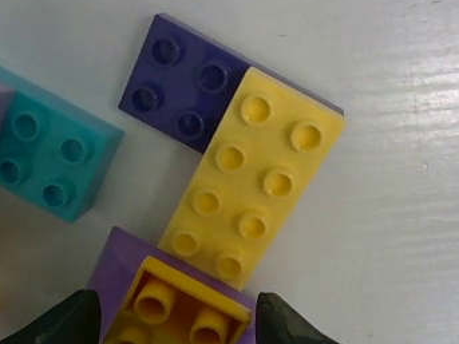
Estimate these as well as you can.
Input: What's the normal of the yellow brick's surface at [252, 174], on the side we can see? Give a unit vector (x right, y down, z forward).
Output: x=-0.08, y=0.21, z=-0.97
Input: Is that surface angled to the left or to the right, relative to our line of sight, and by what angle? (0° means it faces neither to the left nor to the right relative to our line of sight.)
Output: 2 degrees left
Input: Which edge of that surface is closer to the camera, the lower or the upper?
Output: upper
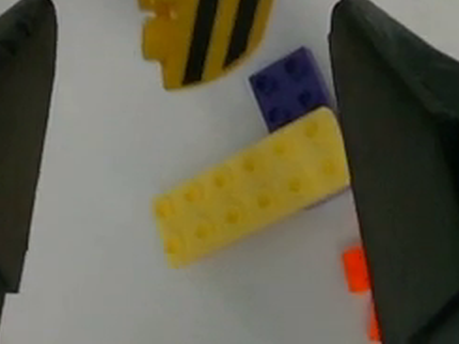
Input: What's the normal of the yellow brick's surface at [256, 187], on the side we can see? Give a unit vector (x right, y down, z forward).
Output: x=-0.43, y=-0.06, z=-0.90
